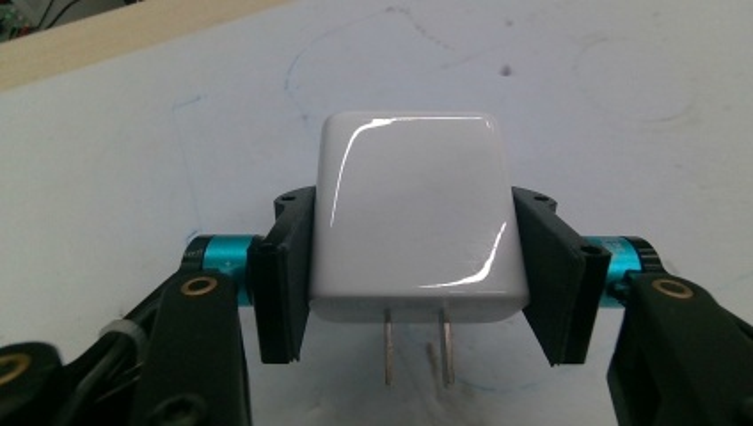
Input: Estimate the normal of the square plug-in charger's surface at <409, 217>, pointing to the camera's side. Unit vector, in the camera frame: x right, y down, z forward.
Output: (-0.01, -0.46, -0.89)
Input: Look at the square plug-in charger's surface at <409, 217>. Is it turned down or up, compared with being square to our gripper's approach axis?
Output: up
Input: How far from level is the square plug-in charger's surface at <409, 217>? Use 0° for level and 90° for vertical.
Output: 3°
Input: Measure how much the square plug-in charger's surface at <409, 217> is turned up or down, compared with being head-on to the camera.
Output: up by 27°
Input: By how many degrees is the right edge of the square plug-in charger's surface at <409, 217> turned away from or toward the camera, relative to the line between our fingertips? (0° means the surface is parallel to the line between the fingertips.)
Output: 0°
